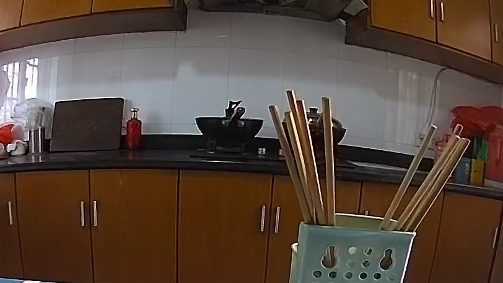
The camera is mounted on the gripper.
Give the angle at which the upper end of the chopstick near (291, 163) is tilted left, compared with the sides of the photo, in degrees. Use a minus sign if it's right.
18
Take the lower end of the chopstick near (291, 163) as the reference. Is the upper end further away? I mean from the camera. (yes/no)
no
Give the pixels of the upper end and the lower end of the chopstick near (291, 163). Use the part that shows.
(271, 104) and (309, 223)
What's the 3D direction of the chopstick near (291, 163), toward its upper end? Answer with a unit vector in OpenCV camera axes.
x=-0.32, y=-0.91, z=-0.26
